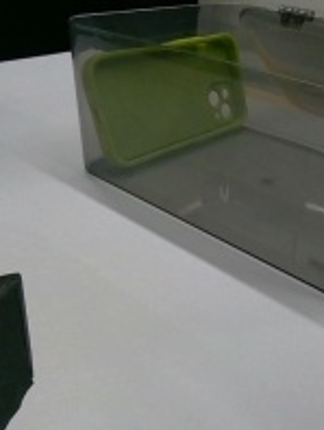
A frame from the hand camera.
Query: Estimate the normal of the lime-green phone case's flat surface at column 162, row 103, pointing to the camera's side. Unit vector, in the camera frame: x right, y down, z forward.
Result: [-0.71, 0.35, -0.61]
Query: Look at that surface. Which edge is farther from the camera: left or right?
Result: Left.
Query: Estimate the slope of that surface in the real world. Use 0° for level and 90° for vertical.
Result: 89°.
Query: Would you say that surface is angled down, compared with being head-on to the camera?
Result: Yes.
